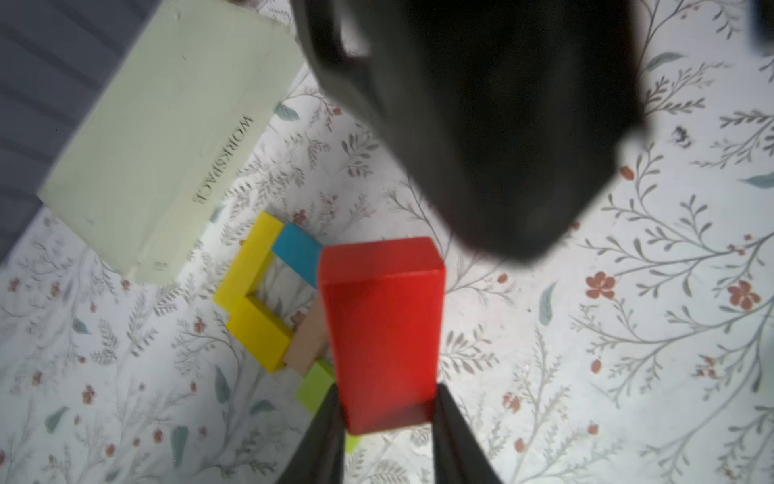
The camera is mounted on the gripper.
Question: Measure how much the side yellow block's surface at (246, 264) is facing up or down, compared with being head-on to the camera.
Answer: 10 degrees up

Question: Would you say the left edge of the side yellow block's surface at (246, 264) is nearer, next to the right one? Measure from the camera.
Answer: no

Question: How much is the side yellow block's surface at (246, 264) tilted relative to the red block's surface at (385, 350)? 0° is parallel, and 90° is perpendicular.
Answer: 41 degrees

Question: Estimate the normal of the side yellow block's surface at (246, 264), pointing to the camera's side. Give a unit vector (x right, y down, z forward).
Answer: x=-0.23, y=-0.20, z=-0.95

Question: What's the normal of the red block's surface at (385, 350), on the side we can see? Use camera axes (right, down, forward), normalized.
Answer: x=0.08, y=0.43, z=-0.90

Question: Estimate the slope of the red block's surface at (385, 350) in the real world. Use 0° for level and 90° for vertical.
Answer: 42 degrees

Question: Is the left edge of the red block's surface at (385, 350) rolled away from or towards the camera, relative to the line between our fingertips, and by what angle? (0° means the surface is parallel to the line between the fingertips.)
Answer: 5 degrees towards

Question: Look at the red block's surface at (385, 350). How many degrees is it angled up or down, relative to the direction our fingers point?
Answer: 1 degree up

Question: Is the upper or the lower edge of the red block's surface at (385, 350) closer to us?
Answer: upper

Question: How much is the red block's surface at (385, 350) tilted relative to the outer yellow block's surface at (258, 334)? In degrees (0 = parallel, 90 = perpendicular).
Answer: 42 degrees

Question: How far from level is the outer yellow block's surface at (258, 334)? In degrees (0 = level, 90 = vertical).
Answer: 1 degree

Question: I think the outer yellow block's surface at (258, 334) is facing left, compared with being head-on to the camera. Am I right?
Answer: yes

